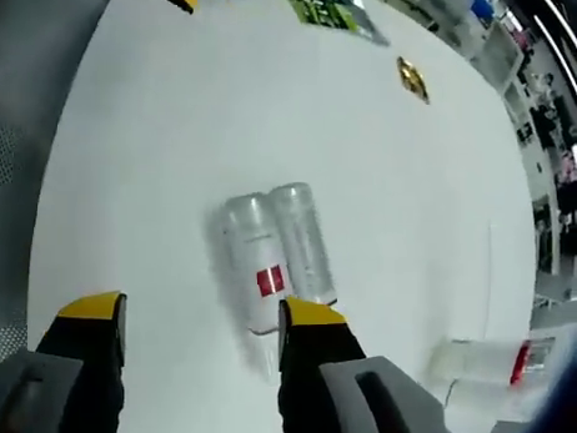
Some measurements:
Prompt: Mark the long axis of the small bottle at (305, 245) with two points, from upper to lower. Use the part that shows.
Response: (287, 183) and (318, 308)

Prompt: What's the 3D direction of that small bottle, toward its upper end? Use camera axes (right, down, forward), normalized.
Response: x=-0.28, y=-0.96, z=0.07

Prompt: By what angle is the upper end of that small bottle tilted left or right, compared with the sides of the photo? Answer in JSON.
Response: {"direction": "left", "degrees": 14}

